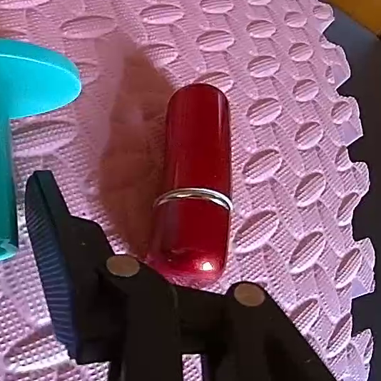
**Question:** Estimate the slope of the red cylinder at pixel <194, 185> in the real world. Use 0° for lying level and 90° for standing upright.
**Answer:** 1 deg

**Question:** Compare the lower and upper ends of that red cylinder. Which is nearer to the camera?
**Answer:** the lower end

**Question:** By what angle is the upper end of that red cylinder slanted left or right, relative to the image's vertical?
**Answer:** 4 deg right

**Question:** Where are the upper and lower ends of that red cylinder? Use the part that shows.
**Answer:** <196, 83> and <183, 285>

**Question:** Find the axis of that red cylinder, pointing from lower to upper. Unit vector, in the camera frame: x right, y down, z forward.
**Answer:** [0.04, -0.87, 0.50]

